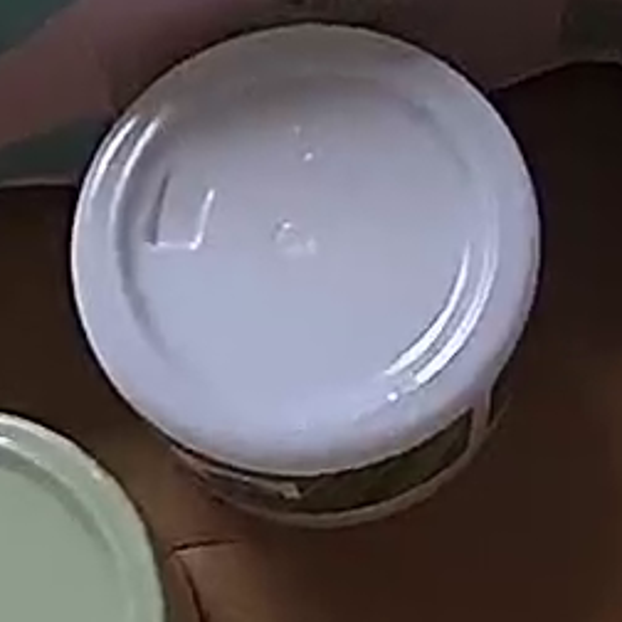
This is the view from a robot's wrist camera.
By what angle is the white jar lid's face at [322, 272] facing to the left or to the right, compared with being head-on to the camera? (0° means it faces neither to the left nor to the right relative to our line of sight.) 7° left
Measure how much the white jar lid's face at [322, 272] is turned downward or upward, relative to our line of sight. 19° up
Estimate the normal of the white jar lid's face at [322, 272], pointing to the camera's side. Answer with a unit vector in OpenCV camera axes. x=-0.12, y=-0.30, z=-0.95
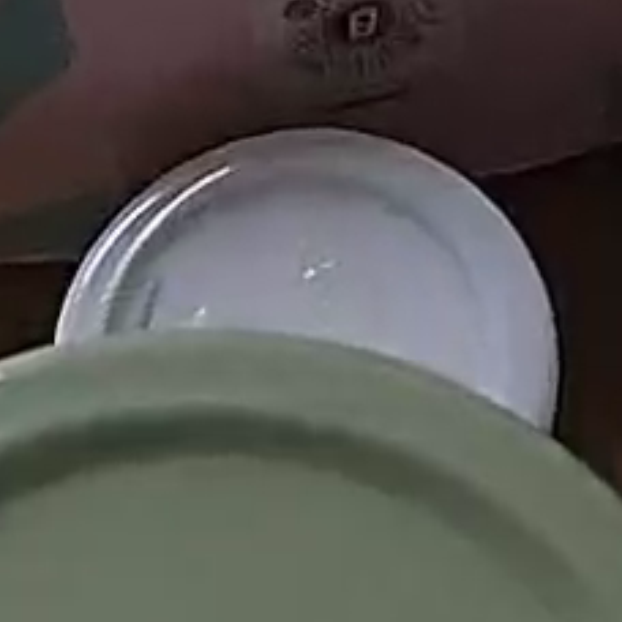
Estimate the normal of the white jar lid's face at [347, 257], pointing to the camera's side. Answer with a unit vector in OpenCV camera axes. x=-0.17, y=-0.35, z=-0.92
